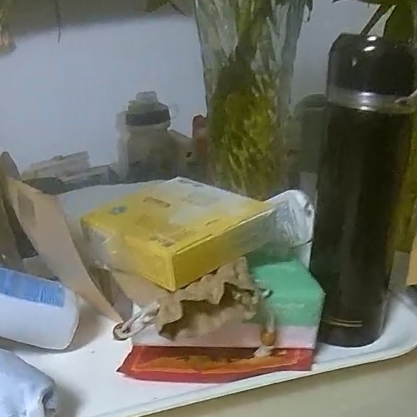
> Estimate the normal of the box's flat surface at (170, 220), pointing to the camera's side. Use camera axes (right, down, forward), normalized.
x=-0.06, y=-0.91, z=-0.40
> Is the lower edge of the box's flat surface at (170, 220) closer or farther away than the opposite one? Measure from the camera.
closer
